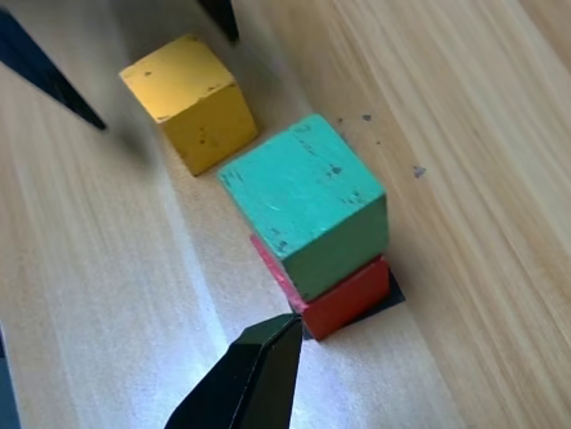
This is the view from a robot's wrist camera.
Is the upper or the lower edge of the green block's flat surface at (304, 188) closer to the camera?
lower

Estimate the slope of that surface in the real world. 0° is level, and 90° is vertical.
1 degree

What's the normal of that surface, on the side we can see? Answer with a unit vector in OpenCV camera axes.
(-0.23, -0.54, -0.81)

